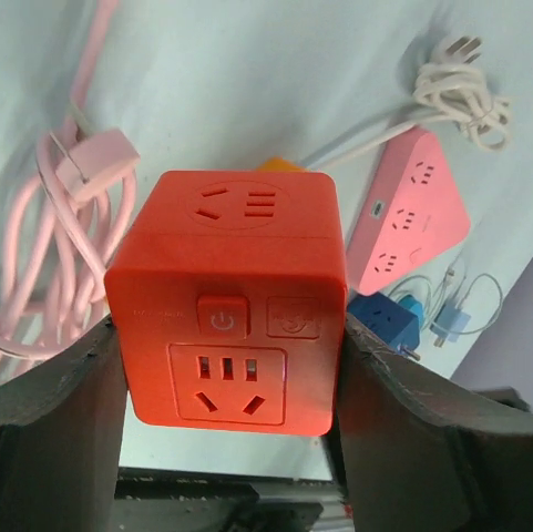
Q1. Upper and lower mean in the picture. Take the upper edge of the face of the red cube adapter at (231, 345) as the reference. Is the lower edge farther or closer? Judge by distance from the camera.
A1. Farther

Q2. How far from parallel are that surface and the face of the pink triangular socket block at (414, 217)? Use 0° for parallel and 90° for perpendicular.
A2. 31°

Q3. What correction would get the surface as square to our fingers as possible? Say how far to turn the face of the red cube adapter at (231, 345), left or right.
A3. Turn it right by 5°

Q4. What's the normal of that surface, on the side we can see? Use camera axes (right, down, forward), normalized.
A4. x=-0.04, y=0.51, z=-0.86

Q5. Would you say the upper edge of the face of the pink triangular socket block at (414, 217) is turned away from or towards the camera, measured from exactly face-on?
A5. Towards the camera

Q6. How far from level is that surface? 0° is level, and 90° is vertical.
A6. 12°

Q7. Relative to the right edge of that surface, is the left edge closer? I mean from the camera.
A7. Yes

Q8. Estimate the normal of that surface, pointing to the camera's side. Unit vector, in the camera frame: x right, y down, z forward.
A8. x=0.47, y=0.42, z=-0.78

